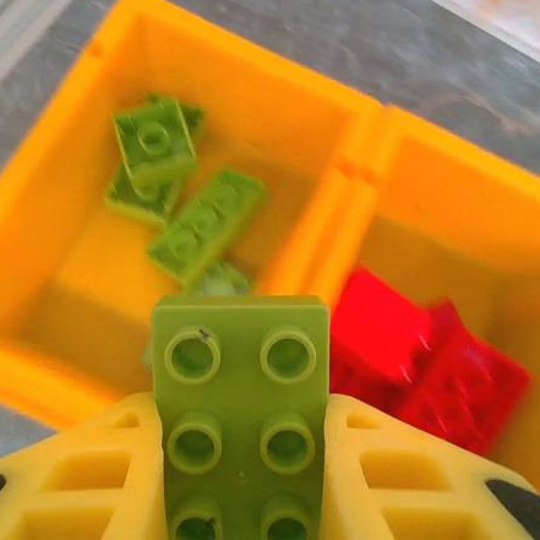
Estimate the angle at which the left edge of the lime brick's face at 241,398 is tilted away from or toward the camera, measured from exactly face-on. 0 deg.
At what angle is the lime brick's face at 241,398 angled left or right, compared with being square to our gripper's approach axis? Right by 1 deg.
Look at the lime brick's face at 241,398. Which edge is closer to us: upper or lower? Upper.
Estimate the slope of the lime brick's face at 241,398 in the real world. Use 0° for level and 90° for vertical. 19 deg.
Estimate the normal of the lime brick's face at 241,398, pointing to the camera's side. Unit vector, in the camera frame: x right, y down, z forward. (0.06, 0.11, -0.99)
